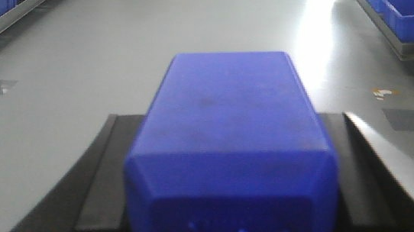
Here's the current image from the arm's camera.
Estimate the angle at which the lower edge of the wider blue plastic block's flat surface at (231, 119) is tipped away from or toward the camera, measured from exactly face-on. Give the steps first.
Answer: Normal (right, down, forward): (-0.07, -0.84, -0.54)
Result: toward the camera by 57 degrees
